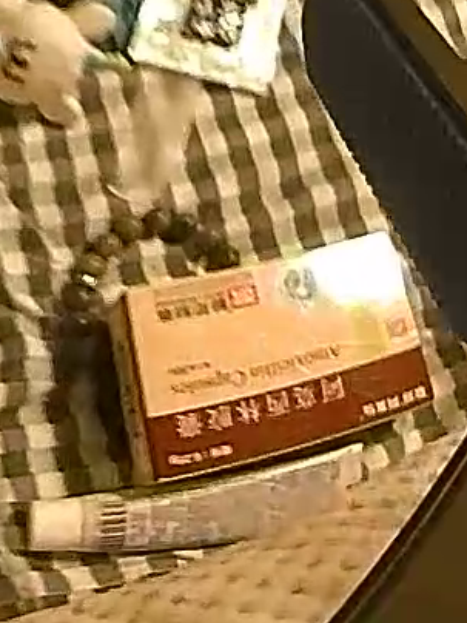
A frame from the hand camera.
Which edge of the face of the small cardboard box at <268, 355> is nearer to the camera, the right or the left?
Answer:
The left edge
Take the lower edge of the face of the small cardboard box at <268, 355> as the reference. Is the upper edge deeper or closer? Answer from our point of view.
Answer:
Deeper
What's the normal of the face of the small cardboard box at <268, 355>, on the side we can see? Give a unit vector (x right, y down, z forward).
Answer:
(0.28, -0.25, -0.93)
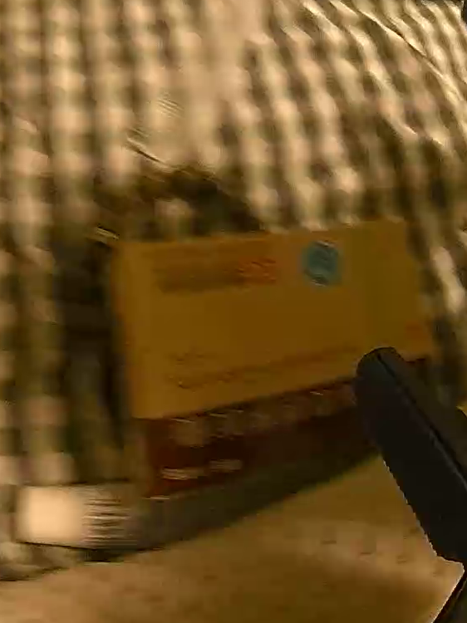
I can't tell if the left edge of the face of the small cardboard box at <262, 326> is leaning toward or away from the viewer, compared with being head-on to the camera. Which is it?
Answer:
Toward the viewer
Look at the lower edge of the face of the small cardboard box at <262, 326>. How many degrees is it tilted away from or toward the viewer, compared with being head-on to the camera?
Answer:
Toward the viewer by 7°
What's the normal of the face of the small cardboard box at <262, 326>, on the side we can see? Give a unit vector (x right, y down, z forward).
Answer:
(0.29, -0.14, -0.95)
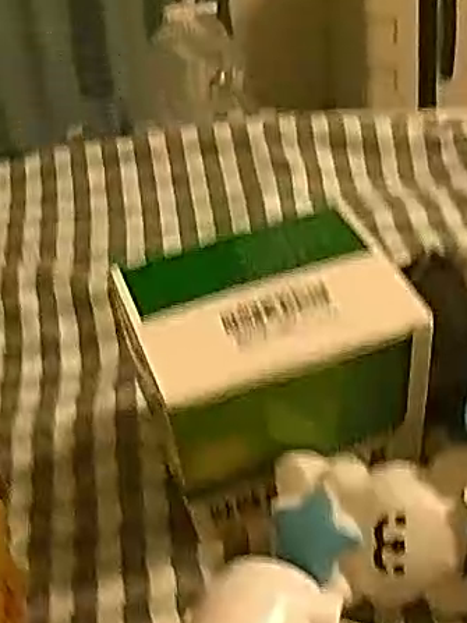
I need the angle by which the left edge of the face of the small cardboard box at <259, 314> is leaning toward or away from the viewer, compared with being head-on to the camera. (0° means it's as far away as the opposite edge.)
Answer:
Away from the viewer by 6°
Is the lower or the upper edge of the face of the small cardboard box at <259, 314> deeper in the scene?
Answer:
The upper edge
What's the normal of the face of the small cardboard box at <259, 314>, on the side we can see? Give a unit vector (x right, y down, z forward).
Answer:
(-0.09, -0.73, -0.68)
